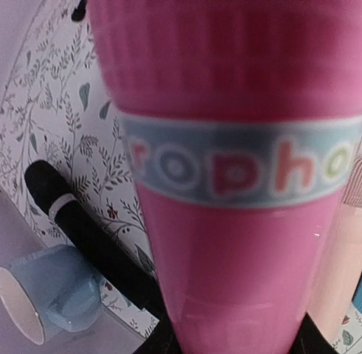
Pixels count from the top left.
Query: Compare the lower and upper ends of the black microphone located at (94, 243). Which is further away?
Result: the upper end
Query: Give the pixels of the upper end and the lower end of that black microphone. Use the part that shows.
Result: (32, 163) and (167, 312)
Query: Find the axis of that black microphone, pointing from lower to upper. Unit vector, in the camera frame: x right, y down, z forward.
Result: [-0.72, -0.67, 0.18]
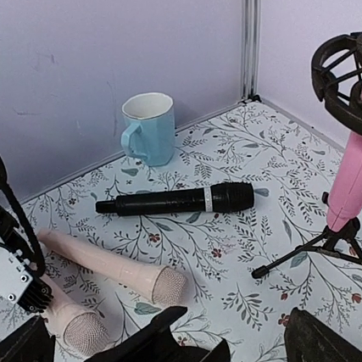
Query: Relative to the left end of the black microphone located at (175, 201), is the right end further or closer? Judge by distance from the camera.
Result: closer
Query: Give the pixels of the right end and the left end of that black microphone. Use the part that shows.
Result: (254, 194) and (96, 208)
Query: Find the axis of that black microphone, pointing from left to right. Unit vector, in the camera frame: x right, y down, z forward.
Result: [0.99, -0.10, -0.11]
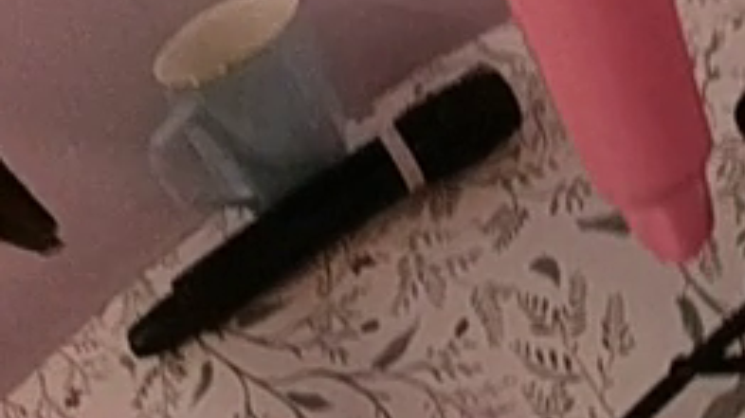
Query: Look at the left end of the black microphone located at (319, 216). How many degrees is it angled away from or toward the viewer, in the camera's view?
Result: away from the viewer by 3°
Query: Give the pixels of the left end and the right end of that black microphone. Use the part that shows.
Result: (133, 353) and (514, 96)
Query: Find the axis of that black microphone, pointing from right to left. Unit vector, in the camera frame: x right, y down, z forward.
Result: [-0.85, 0.52, 0.00]
